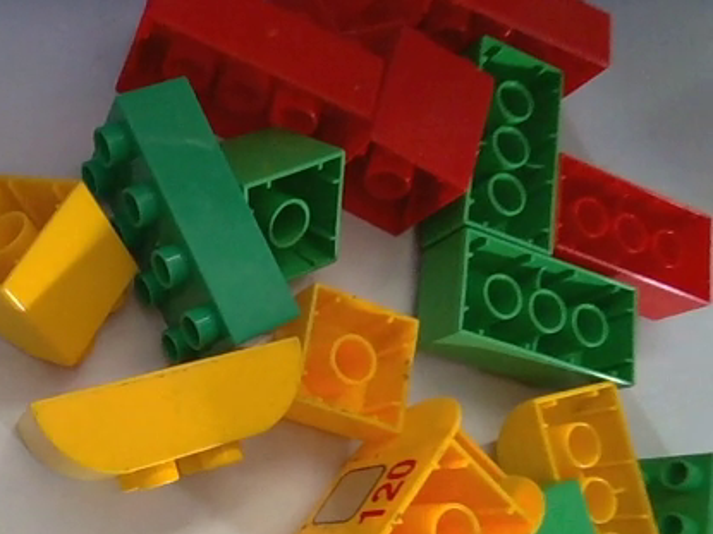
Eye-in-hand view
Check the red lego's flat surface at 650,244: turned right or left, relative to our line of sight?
right
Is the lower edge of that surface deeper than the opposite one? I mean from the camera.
no
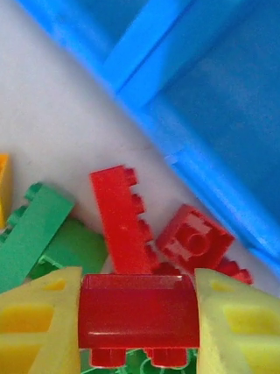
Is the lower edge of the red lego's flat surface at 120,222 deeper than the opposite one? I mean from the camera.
yes
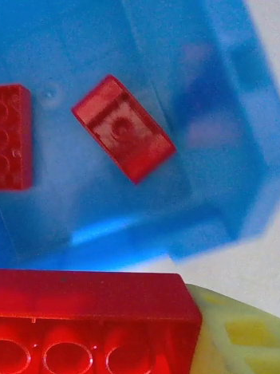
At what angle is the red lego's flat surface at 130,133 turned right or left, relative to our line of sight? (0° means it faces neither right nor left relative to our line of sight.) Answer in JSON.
{"direction": "right", "degrees": 4}
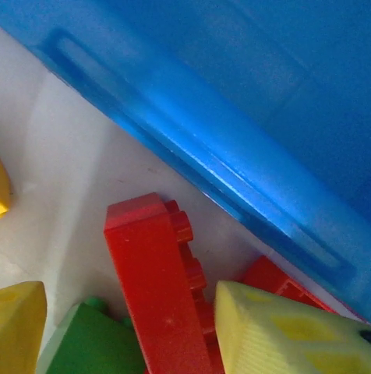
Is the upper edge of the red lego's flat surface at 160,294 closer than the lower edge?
yes
